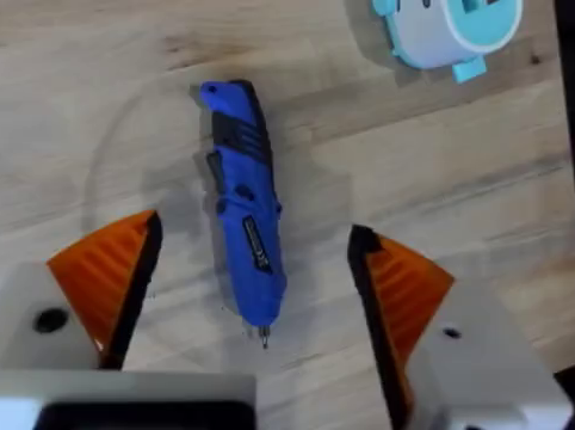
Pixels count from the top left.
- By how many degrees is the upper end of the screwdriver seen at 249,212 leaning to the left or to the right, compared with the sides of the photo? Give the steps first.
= Ends: upper 232,78; lower 266,347
Result: To the left by 7 degrees.
